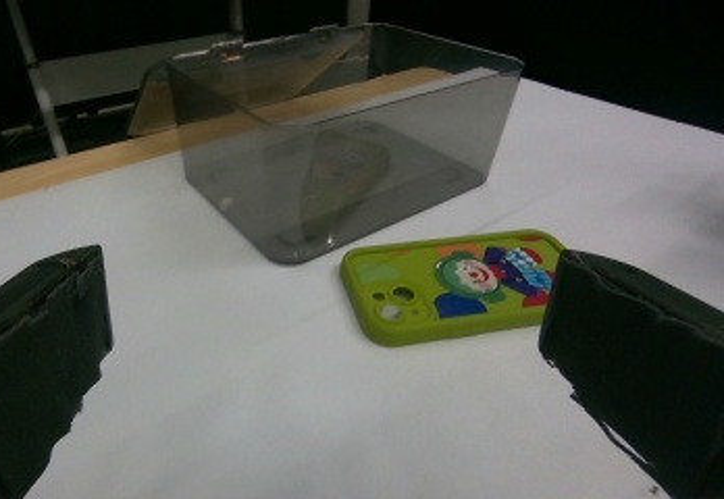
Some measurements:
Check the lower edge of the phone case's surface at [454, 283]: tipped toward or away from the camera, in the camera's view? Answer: toward
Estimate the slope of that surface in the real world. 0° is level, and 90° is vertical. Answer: 1°
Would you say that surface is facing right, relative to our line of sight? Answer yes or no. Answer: yes
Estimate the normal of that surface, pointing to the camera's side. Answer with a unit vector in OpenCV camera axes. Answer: (0.11, -0.79, -0.60)
